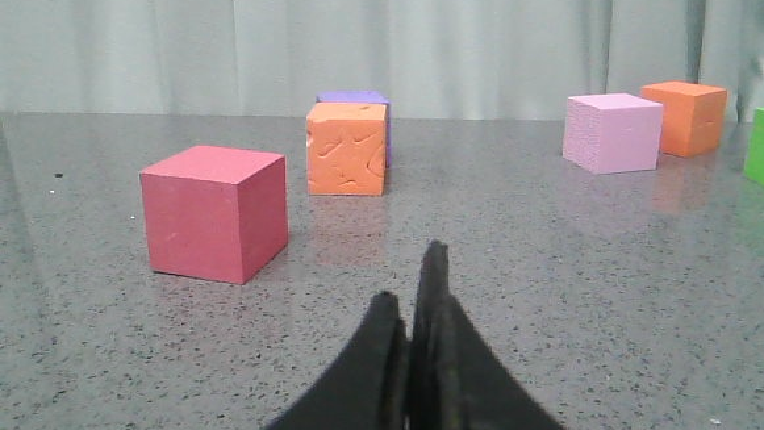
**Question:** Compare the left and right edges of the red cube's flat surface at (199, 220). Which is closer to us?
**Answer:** Right

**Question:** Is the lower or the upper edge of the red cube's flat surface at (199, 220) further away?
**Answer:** Lower

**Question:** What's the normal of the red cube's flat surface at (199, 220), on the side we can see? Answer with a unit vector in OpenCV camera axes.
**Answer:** [-0.29, 0.36, -0.89]

